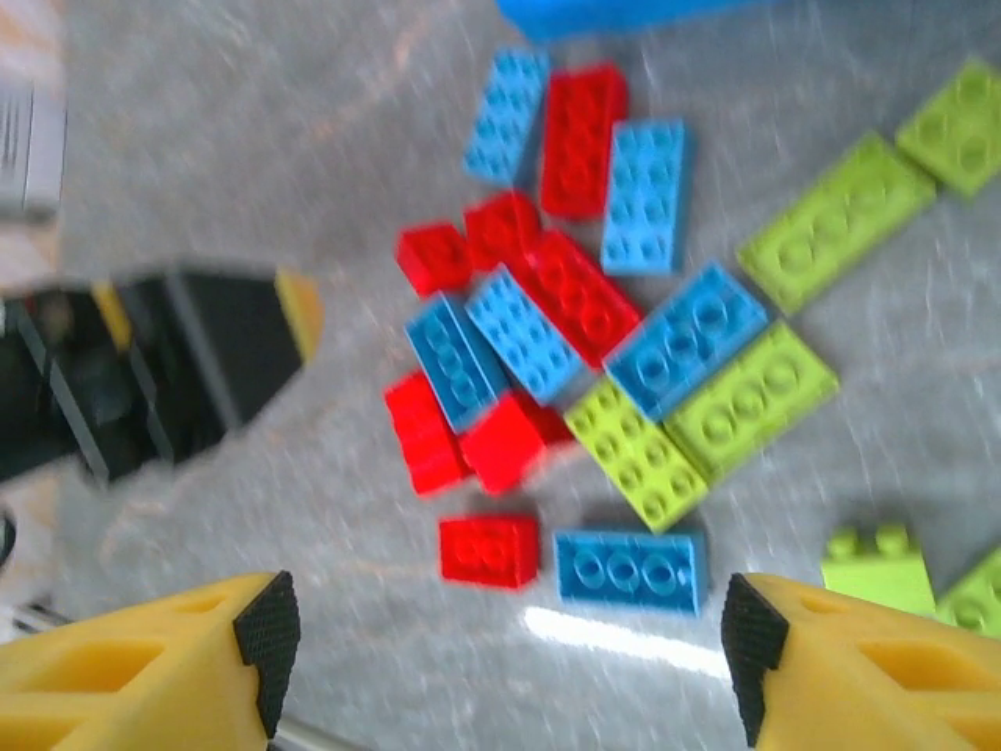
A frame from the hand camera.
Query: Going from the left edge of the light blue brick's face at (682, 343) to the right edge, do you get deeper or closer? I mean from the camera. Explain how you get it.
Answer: Normal (right, down, forward): [-0.49, 0.05, -0.87]
Result: Closer
